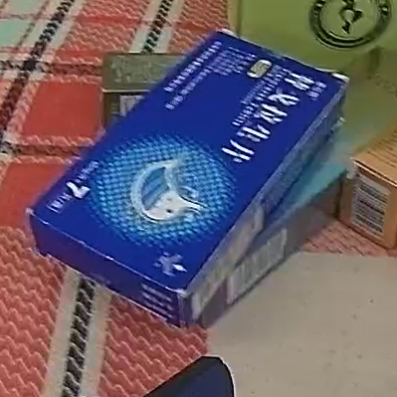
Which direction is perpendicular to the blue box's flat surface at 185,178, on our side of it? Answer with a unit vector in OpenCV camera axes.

[0.00, -0.67, -0.74]

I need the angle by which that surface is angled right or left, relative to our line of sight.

0 degrees

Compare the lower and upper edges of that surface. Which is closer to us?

The lower edge

